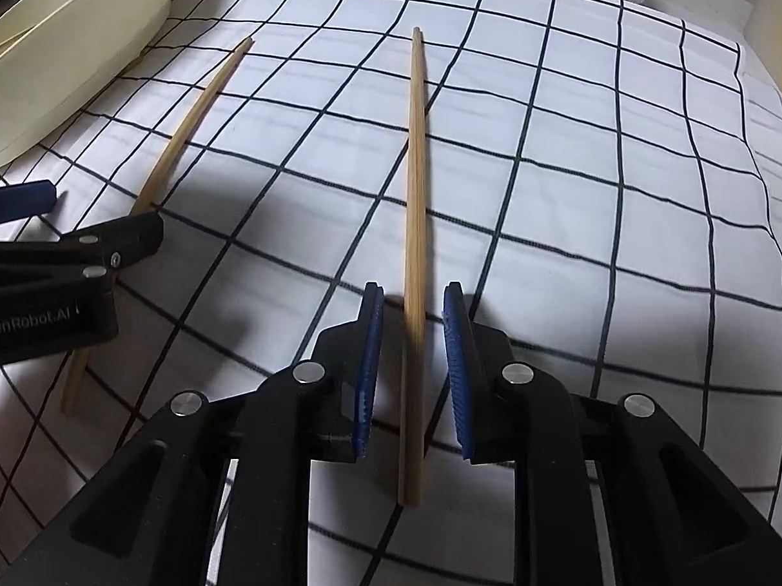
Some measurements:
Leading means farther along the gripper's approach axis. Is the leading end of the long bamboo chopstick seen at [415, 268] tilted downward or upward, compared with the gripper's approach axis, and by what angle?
40 degrees up
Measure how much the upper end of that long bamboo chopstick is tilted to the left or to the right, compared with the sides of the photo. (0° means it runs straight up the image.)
1 degree right
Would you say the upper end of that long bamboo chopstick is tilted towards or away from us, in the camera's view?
away
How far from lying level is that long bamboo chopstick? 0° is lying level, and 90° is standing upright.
0 degrees
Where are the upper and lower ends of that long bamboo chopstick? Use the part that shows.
[419, 28] and [409, 505]
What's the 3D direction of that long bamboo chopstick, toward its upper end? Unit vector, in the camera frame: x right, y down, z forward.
[0.05, -0.92, 0.39]
